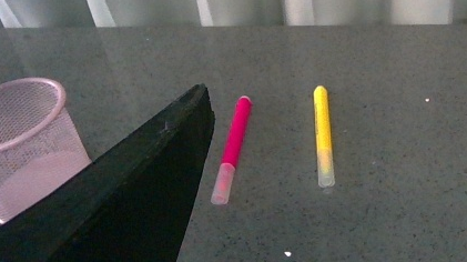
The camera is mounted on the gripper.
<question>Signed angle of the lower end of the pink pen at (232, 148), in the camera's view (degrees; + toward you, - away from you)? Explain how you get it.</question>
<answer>Ends: lower (217, 204); upper (246, 96)
Axis, upper to lower (right, down, forward): x=-0.18, y=0.74, z=-0.65
Result: 39</answer>
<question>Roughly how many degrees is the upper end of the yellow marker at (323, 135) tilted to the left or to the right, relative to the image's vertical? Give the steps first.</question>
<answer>Ends: upper (320, 86); lower (326, 187)
Result: 4° to the left</answer>
